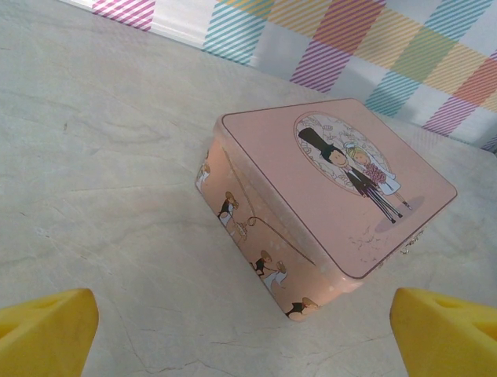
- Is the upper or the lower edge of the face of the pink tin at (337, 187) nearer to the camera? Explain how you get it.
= Normal (right, down, forward): x=0.38, y=-0.62, z=-0.69
Result: the lower edge
